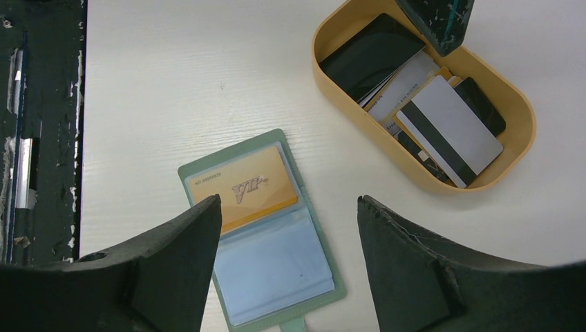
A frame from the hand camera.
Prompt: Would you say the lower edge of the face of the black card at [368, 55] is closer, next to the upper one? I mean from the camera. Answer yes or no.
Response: yes

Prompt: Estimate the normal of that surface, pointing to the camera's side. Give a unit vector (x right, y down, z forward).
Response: x=-0.18, y=-0.26, z=-0.95

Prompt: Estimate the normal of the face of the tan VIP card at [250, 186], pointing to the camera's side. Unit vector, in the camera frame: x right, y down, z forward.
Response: x=-0.05, y=-0.17, z=-0.98

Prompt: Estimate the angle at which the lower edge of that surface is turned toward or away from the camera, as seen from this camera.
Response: 6° toward

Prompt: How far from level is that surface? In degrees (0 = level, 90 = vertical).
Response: 1°

